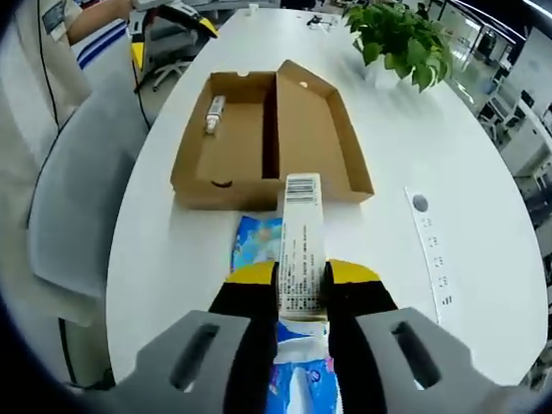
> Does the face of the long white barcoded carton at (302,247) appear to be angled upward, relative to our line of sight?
yes
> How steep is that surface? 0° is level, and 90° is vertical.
18 degrees
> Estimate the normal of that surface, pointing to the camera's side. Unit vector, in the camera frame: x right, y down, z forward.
x=-0.10, y=-0.68, z=-0.73
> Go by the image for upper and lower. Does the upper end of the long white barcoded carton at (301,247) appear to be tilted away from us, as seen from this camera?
yes
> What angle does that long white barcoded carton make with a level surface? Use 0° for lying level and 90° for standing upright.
16 degrees
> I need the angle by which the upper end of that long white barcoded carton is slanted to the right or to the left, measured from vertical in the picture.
to the right by 3 degrees
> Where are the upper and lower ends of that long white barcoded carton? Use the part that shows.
(305,173) and (297,320)
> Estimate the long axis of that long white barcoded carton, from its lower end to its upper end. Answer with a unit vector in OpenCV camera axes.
x=0.13, y=-0.73, z=0.67
